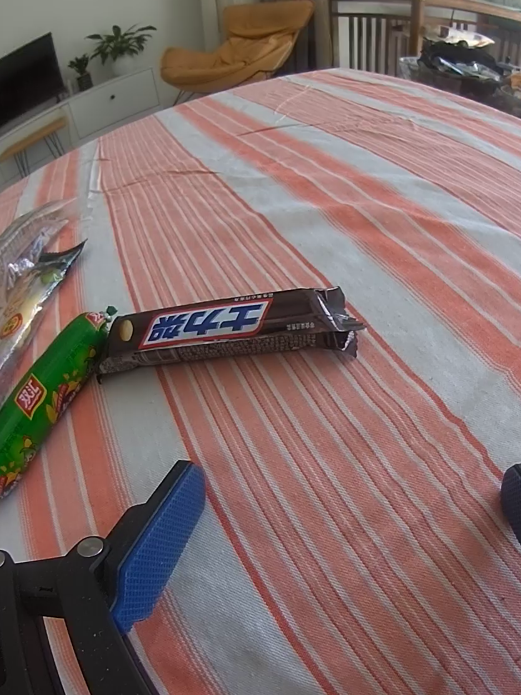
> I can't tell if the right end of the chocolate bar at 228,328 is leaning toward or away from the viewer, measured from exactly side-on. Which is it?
toward
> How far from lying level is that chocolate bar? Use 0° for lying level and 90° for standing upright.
1°
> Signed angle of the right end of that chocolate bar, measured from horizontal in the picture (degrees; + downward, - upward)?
-8
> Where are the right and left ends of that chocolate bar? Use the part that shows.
363,312 and 95,347
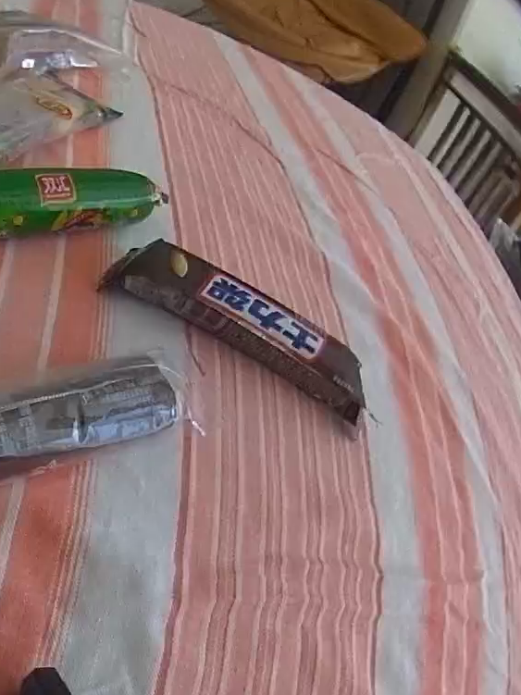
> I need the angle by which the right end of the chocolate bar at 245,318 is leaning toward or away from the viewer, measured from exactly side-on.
away by 12°
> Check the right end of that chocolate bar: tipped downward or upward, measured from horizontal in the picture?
down
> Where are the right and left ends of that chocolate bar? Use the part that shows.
368,402 and 112,247
